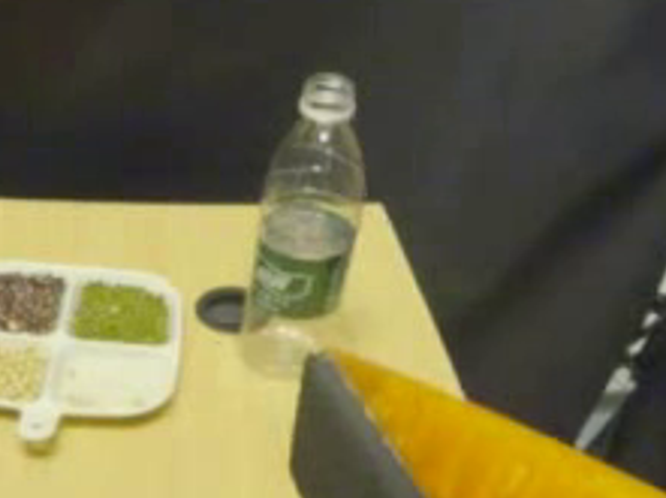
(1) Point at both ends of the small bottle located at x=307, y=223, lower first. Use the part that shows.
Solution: x=278, y=371 and x=330, y=73
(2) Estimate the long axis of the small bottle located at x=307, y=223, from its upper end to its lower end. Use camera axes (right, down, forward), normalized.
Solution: [-0.14, 0.86, 0.49]
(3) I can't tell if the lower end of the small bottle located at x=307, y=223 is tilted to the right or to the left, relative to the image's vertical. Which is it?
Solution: Left
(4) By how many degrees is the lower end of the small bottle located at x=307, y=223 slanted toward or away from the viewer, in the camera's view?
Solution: 29 degrees away
